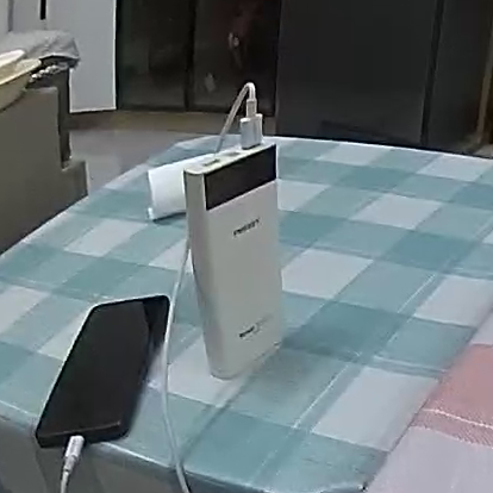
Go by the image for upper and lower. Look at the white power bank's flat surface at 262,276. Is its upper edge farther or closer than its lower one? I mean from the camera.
closer

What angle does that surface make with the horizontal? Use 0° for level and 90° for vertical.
88 deg

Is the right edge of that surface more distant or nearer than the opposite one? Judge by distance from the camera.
more distant

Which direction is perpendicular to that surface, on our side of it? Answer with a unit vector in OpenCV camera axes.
[0.63, 0.21, -0.74]

